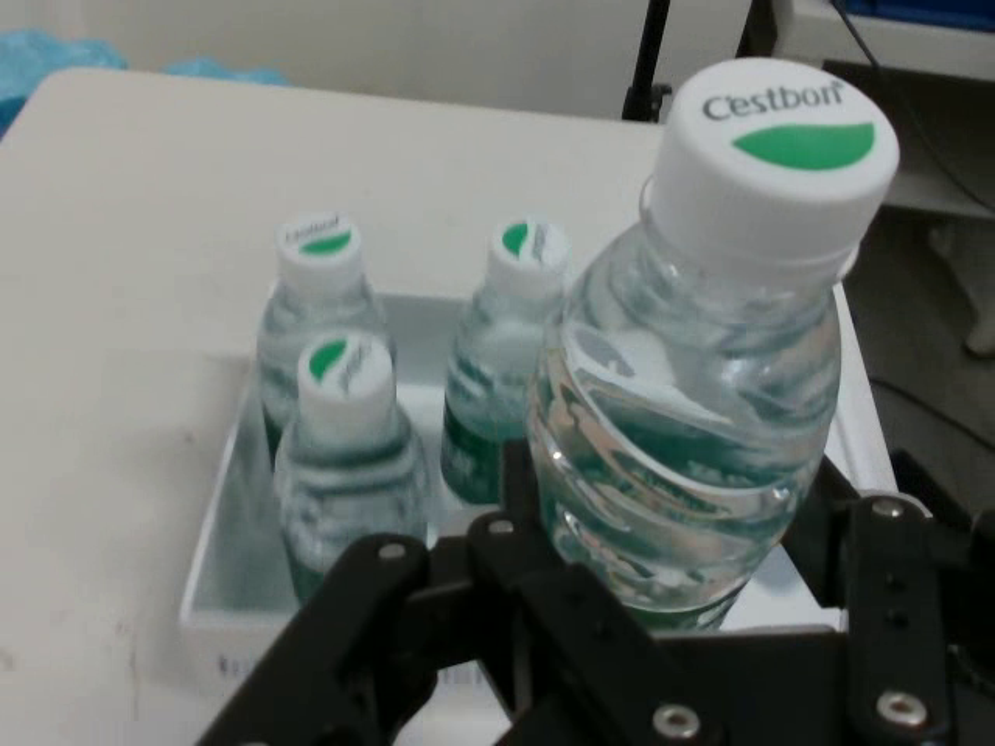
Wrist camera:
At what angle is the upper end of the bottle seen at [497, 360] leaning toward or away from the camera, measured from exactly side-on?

Toward by 42°

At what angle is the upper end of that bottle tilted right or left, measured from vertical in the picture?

Right by 16°

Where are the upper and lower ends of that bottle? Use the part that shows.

[537, 220] and [456, 499]

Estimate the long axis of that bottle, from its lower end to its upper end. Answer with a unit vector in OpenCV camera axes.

x=0.21, y=-0.72, z=-0.67

